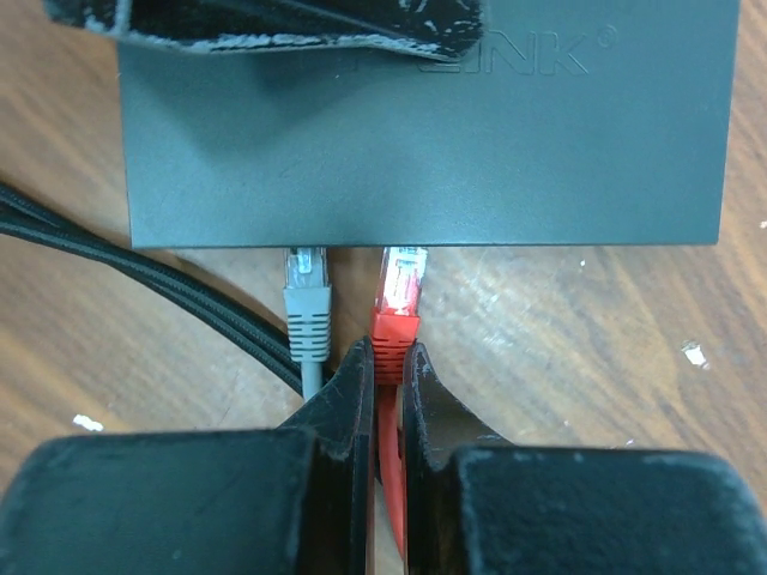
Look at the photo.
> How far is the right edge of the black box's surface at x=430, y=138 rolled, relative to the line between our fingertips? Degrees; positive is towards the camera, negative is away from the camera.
-4
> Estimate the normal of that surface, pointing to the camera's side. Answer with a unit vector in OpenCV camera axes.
(0.04, 0.13, -0.99)
